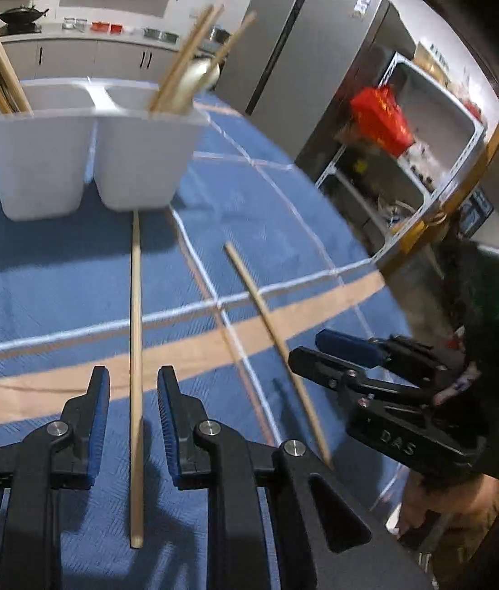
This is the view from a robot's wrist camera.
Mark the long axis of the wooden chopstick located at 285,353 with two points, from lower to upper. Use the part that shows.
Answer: 329,468 and 225,243
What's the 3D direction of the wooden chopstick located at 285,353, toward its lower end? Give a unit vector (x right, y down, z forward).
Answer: [0.47, 0.84, -0.28]
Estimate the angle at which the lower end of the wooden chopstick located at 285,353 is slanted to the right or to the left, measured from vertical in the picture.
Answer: To the right by 25 degrees.
